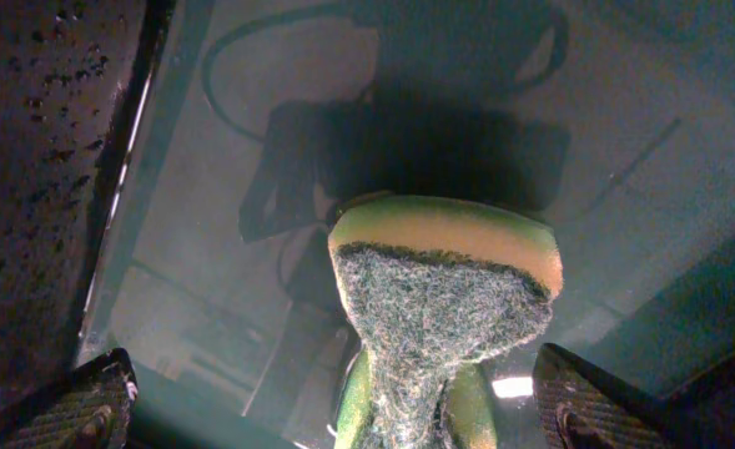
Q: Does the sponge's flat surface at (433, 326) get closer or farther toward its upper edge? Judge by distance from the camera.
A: closer
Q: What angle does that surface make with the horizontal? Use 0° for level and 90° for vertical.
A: 2 degrees
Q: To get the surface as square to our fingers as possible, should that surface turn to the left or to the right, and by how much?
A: turn it to the right by 12 degrees
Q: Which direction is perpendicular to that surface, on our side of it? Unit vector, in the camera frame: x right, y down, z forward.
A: [-0.14, 0.42, -0.90]
